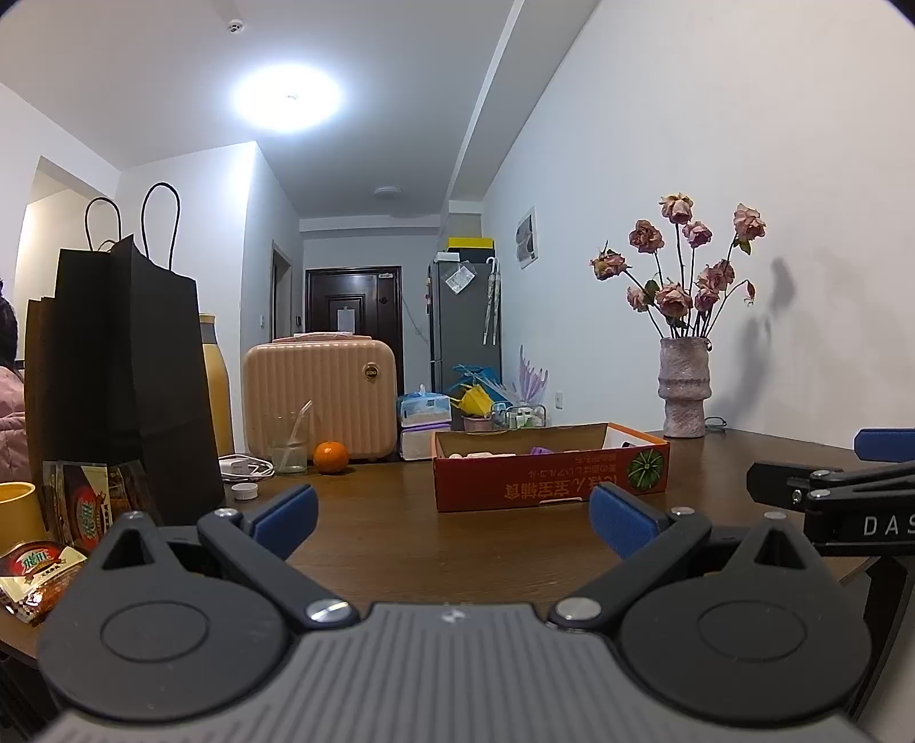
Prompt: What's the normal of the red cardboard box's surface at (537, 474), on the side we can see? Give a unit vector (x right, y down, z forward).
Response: [0.06, 0.04, -1.00]

